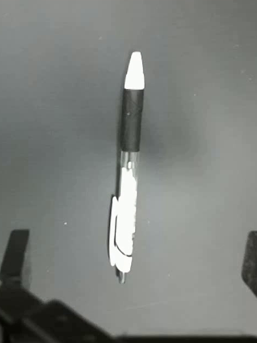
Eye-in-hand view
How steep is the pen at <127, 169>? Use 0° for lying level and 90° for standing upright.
1°.
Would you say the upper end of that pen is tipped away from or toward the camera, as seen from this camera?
Toward the camera.
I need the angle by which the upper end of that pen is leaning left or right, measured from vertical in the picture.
Right by 5°.
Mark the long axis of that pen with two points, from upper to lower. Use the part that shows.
<137, 51> and <118, 282>
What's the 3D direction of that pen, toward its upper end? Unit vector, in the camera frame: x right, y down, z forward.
[0.08, -0.97, -0.23]
